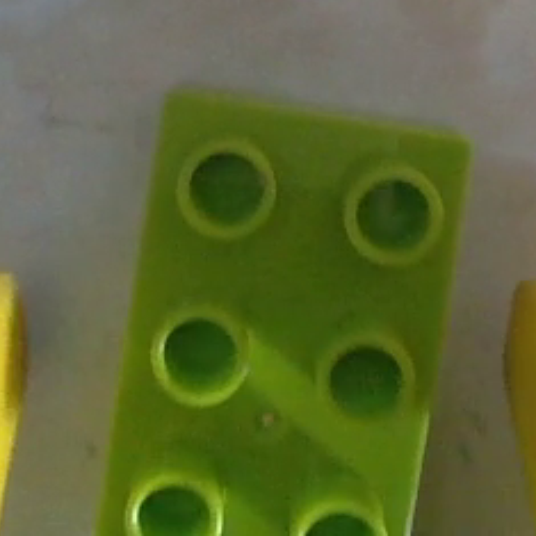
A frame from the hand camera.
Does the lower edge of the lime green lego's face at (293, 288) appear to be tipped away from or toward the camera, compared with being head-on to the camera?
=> Away
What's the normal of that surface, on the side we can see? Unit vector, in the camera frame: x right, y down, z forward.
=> x=-0.01, y=0.28, z=-0.96
